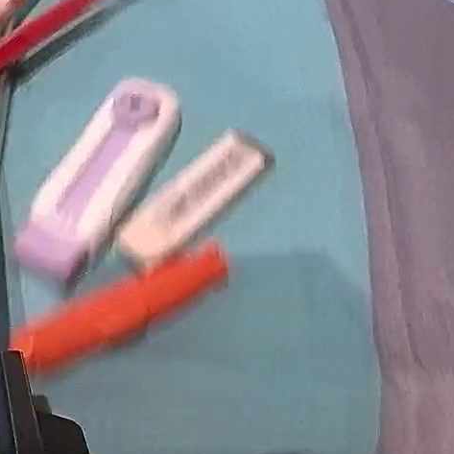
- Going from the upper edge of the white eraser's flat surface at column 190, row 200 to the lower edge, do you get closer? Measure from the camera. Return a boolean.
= true
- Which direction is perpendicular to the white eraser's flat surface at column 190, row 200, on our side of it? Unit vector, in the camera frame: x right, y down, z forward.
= (0.16, -0.51, -0.85)
